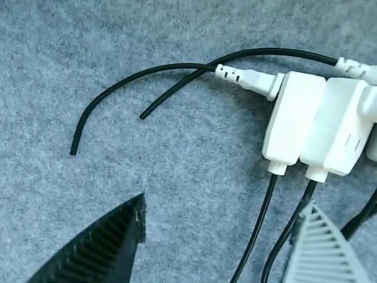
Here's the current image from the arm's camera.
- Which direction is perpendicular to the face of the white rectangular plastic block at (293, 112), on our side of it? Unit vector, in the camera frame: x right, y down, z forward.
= (-0.08, 0.01, -1.00)
